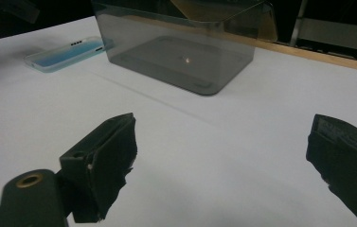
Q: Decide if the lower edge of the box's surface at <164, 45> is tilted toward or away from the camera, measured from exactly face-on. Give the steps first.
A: Normal (right, down, forward): [-0.60, 0.53, -0.60]
Result: Away from the camera.
